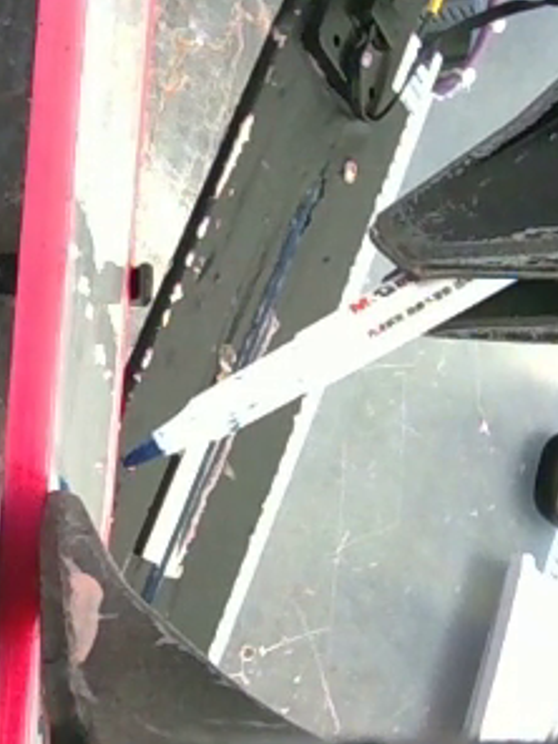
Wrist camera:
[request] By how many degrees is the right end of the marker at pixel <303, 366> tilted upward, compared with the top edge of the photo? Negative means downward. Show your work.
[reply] Ends: right <497, 260>; left <122, 463>
Result: 28
